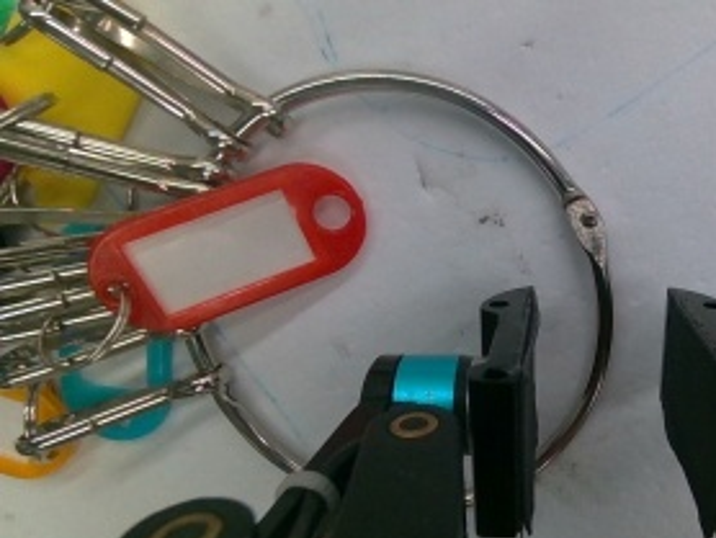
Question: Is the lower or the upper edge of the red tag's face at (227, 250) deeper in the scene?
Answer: the lower edge

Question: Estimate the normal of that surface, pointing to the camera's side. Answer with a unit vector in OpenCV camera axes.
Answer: (0.00, 0.22, -0.98)

